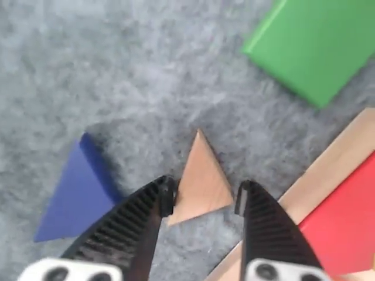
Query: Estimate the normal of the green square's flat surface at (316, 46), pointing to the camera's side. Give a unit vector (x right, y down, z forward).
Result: x=-0.03, y=0.41, z=-0.91
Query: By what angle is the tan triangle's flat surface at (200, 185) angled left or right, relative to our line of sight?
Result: Left by 5 degrees.
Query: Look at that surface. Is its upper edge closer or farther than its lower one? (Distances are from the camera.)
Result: Closer.
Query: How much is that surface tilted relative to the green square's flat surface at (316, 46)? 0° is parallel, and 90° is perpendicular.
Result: 5 degrees.
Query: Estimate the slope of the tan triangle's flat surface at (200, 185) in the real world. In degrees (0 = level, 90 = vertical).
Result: 6 degrees.
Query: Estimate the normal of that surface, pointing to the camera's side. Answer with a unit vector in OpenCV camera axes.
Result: x=-0.12, y=0.41, z=-0.90
